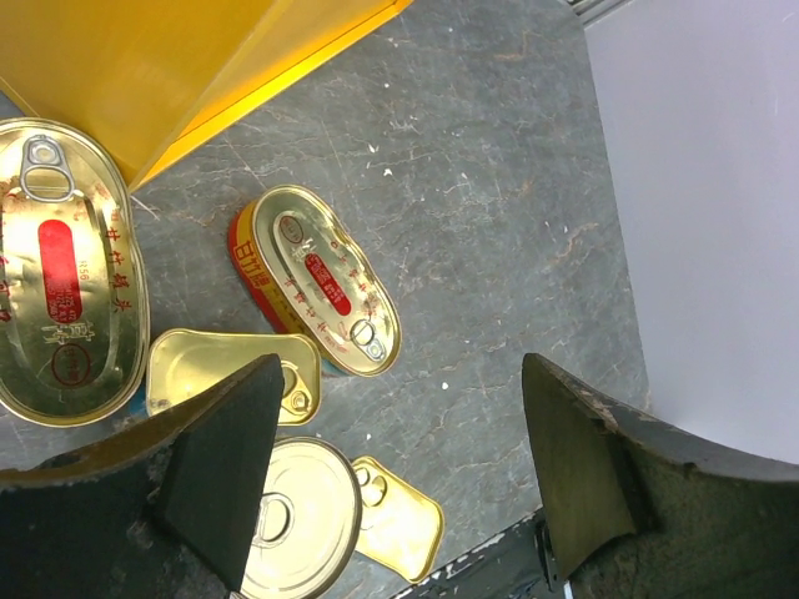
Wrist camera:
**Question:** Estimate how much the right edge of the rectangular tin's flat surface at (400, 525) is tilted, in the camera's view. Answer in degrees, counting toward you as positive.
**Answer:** -42

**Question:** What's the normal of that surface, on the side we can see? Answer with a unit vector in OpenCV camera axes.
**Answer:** (0.65, -0.15, -0.74)

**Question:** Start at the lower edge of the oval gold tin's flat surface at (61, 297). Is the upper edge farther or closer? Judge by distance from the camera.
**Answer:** farther

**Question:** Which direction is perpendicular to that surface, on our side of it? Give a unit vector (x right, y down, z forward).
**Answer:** (0.64, -0.16, -0.75)

